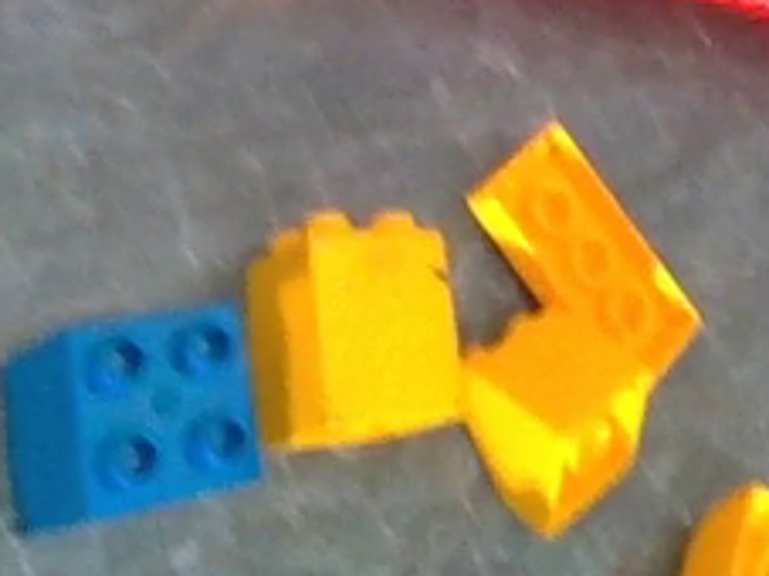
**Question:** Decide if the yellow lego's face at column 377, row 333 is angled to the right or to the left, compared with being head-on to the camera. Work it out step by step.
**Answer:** Normal (right, down, forward): [0.48, -0.21, -0.85]
Result: to the right

